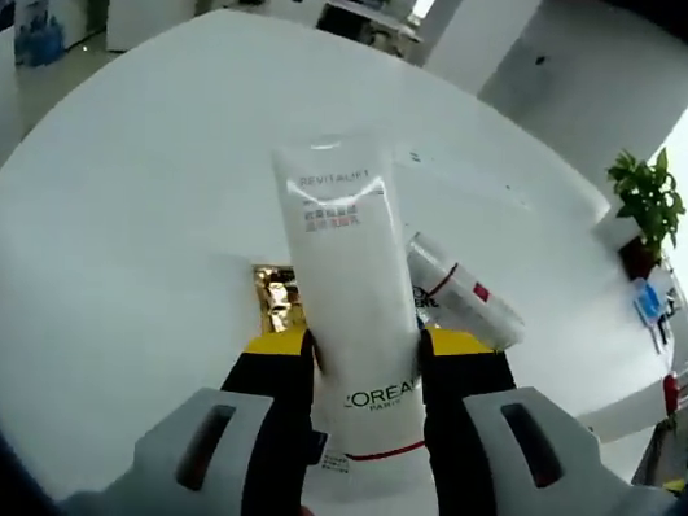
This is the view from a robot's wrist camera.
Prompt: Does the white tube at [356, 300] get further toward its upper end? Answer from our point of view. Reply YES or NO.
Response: NO

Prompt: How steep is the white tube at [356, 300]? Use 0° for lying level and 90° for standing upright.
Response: 32 degrees.

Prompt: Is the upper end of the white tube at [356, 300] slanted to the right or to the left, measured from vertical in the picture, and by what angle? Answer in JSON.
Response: {"direction": "left", "degrees": 11}

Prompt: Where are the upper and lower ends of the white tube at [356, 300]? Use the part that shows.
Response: [327, 138] and [388, 457]

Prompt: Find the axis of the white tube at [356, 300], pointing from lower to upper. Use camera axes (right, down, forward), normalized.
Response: (-0.18, -0.98, -0.13)

